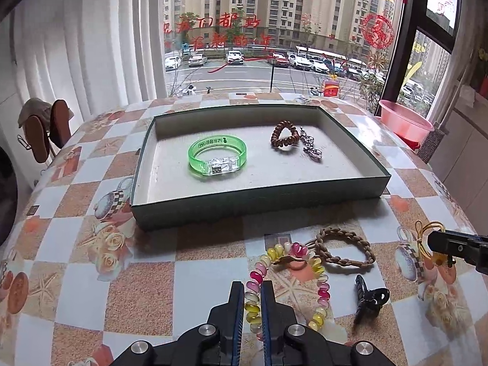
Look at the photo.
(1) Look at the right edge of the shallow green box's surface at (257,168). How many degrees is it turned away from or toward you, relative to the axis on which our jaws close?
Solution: Away from me by 2°
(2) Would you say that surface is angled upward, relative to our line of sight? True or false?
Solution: True
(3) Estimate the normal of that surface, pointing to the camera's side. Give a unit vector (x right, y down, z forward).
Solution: x=0.01, y=-0.75, z=-0.66
